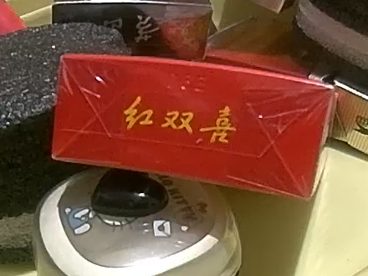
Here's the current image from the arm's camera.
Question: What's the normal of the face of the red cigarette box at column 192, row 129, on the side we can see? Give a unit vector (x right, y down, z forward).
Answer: x=-0.24, y=0.09, z=-0.97

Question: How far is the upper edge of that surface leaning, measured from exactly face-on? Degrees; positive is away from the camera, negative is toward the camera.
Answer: -5

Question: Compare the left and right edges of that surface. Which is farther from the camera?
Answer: left

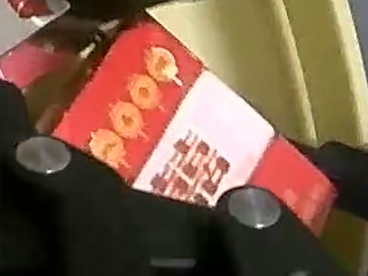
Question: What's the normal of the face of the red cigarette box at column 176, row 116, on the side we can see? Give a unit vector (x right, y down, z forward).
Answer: x=0.60, y=-0.02, z=-0.80

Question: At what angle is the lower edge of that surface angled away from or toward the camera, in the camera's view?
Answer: 4° toward

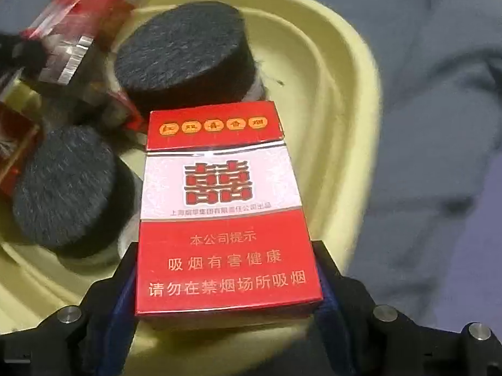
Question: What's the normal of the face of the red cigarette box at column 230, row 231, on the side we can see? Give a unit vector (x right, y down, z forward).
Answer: x=-0.03, y=-0.61, z=-0.79

